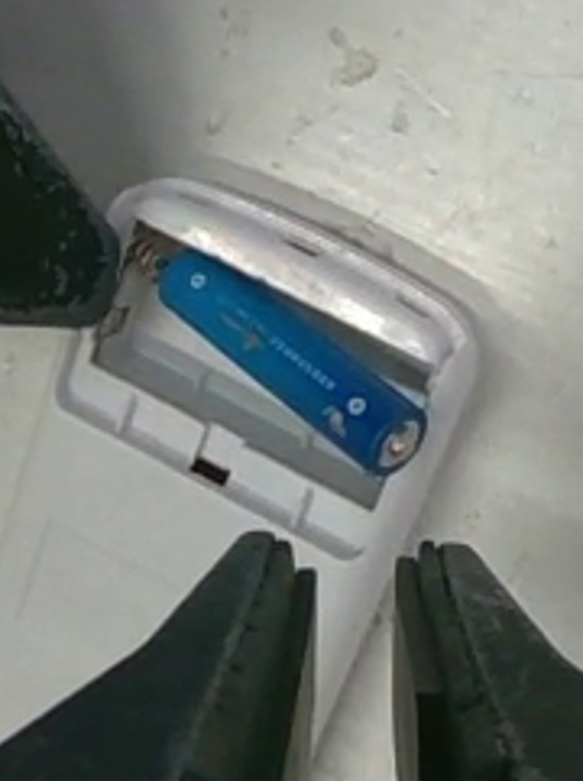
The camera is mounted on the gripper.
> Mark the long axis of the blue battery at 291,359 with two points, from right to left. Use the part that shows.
412,457 and 168,260
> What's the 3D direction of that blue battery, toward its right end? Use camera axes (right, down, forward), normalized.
(0.74, 0.61, -0.29)
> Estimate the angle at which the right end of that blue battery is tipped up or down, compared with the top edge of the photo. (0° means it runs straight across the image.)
down by 39 deg
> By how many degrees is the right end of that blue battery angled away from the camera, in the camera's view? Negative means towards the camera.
-18
